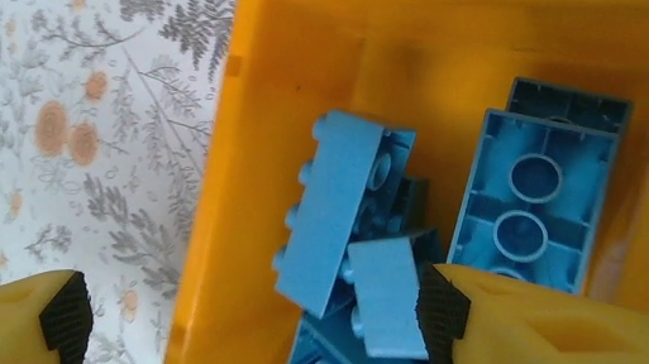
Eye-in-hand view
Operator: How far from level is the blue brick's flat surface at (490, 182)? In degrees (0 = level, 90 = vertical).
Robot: 4 degrees
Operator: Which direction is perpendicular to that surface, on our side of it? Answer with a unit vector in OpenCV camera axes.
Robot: [-0.43, -0.04, -0.90]
